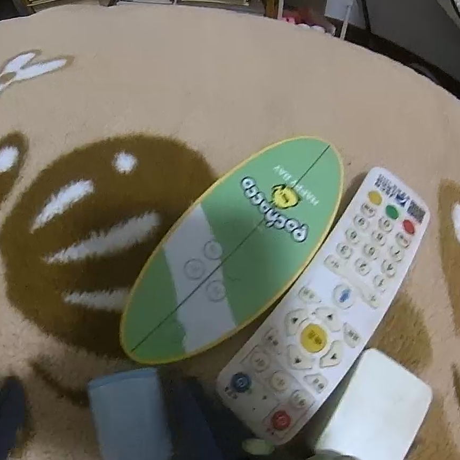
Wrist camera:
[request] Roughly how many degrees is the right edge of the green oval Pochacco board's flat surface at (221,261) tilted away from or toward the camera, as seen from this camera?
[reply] Away by 5 degrees.
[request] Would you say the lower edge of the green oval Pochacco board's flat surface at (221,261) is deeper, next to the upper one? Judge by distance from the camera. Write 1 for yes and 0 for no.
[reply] 0
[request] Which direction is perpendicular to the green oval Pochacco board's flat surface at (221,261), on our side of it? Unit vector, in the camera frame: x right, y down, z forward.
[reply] x=0.11, y=-0.36, z=-0.93
